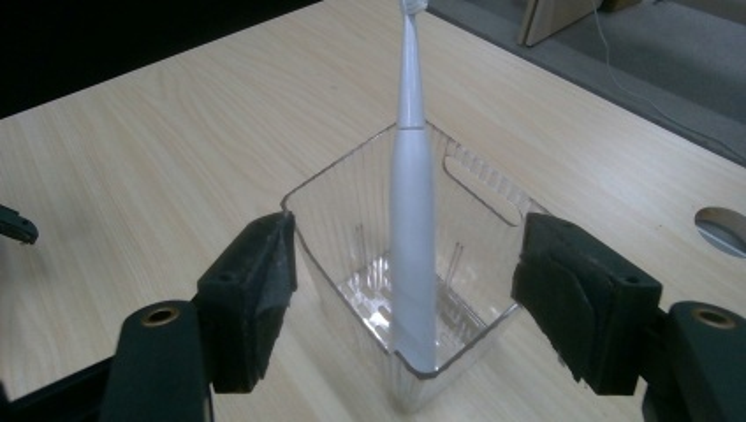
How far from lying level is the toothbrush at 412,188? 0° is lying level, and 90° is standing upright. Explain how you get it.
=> Ends: upper 410,0; lower 413,368
Axis, lower to upper (right, down, forward): [-0.01, -1.00, -0.02]
Up: [-0.02, -0.61, -0.79]
Result: 39°
